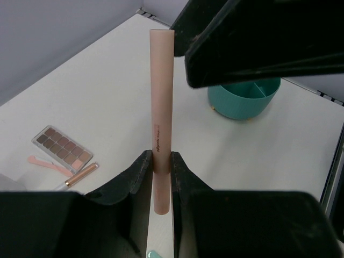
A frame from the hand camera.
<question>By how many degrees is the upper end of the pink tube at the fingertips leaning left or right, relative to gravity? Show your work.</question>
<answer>Ends: upper 162,29; lower 162,214
Axis, lower to upper (right, down, forward): (0.02, -0.89, -0.46)
Up: (0.05, -0.53, -0.84)
Result: 1 degree left</answer>
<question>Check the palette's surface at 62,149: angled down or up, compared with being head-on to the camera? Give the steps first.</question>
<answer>Normal (right, down, forward): (0.05, -0.52, -0.85)
Result: up</answer>
